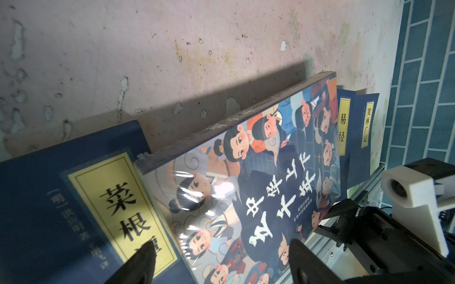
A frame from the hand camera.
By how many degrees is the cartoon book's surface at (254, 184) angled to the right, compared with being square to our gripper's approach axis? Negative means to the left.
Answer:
34
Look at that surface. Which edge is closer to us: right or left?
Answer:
The left edge
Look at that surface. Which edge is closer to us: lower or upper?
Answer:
The upper edge
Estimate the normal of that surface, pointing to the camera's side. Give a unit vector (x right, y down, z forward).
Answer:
[0.58, 0.07, -0.81]
